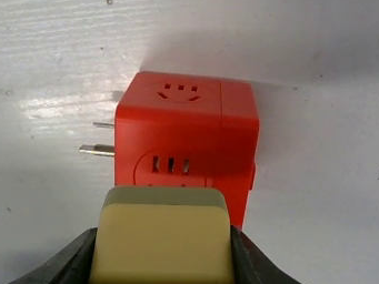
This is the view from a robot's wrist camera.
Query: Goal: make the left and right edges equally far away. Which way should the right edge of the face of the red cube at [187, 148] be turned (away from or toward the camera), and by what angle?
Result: Turn it away from the camera by 3 degrees
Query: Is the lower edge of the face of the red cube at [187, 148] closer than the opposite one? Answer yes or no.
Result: No
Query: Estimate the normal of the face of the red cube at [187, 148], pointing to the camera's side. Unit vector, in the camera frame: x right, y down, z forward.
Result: [-0.04, 0.36, -0.93]
